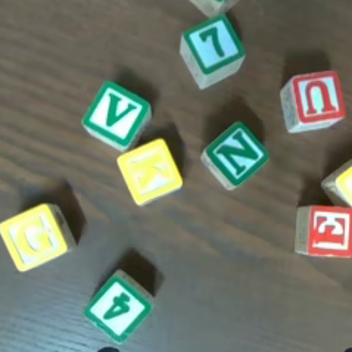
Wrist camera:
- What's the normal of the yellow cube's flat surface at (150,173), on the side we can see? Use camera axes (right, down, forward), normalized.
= x=0.02, y=-0.09, z=-1.00
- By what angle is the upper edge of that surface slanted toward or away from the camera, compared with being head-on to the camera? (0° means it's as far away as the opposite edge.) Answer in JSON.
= {"direction": "away", "degrees": 5}
